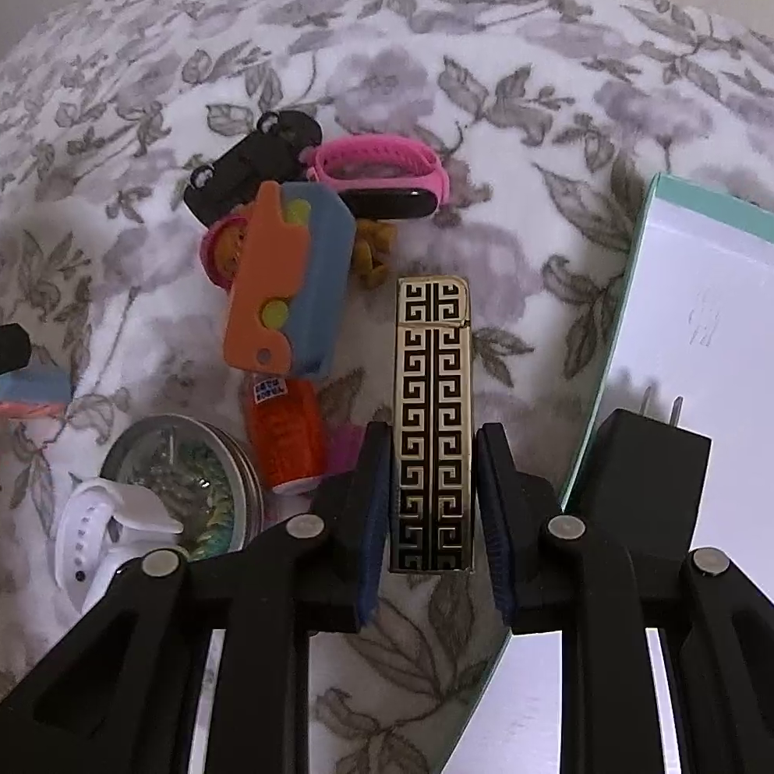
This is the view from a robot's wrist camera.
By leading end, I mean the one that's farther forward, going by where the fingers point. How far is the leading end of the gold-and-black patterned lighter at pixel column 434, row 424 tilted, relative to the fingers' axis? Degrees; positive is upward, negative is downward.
46
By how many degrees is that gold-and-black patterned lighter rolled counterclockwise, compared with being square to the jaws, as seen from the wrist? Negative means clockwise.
-3
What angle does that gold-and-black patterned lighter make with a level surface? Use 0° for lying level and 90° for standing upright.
5°
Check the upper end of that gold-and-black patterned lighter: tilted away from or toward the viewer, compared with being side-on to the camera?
Away from the viewer
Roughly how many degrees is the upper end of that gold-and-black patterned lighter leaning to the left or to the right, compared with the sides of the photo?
To the right by 2°
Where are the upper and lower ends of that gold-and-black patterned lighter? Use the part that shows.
column 439, row 276 and column 429, row 571
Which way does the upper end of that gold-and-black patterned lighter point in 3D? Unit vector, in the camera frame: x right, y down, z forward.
(0.07, -0.94, 0.33)
